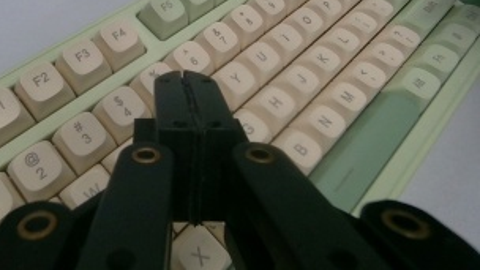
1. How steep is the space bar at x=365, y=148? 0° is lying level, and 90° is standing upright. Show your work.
Ends: upper x=407, y=94; lower x=326, y=199
Axis, lower to upper (right, down, forward): [0.61, -0.58, 0.53]
Up: [0.30, -0.43, -0.85]
Result: 1°
